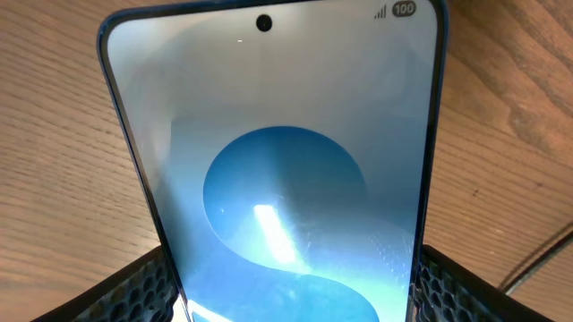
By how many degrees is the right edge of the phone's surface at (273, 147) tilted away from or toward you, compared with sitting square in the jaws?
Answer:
Toward by 2 degrees
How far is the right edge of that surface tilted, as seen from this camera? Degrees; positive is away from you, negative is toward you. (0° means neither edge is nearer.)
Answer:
-5
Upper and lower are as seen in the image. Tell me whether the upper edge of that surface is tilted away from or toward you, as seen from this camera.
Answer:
Toward
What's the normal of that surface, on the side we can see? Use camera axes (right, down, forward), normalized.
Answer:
x=-0.04, y=0.36, z=-0.93
